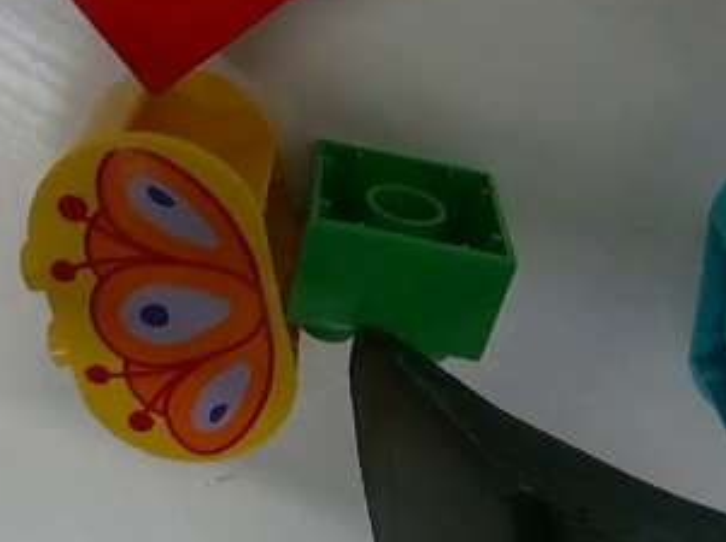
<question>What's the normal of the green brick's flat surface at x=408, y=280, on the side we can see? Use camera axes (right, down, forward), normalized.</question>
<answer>(0.01, 0.49, -0.87)</answer>
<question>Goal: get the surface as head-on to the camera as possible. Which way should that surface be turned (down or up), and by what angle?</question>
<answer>turn it up by 30 degrees</answer>
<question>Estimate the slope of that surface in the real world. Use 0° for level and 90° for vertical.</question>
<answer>2 degrees</answer>
